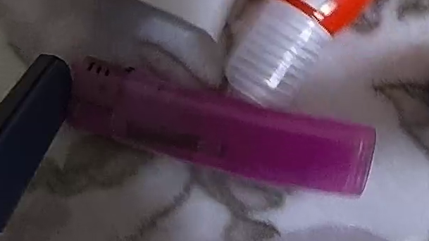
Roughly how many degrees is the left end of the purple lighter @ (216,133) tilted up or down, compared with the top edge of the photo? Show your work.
Ends: left (66,83); right (370,165)
Result: Up by 15 degrees.

